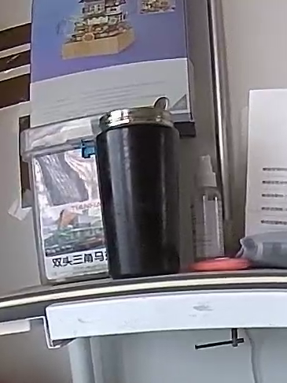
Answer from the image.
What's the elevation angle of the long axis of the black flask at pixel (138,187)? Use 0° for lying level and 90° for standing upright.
89 degrees
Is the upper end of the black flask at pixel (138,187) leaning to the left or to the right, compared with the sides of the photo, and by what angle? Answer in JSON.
{"direction": "left", "degrees": 4}
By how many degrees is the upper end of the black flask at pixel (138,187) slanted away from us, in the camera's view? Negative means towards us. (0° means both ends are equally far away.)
8
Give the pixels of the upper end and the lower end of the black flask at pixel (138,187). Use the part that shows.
(133,99) and (145,277)
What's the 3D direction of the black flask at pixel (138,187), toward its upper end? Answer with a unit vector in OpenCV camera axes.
[-0.08, -0.99, 0.12]
